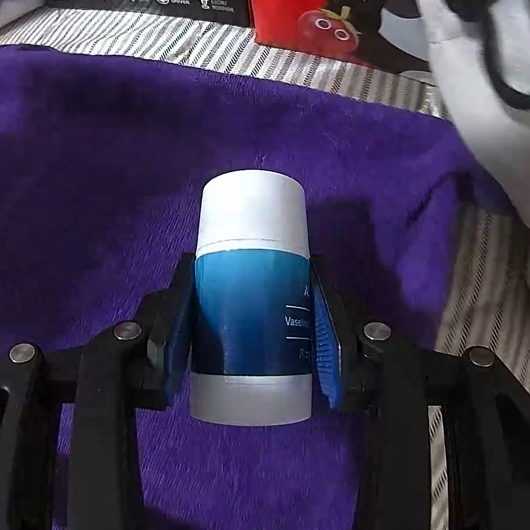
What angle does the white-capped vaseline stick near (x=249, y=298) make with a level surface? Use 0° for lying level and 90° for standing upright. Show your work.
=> Ends: lower (x=246, y=425); upper (x=252, y=170)
Axis, upper to lower (right, down, forward): x=-0.01, y=0.97, z=-0.23
Up: x=-0.05, y=-0.25, z=-0.97
Result: 1 degree
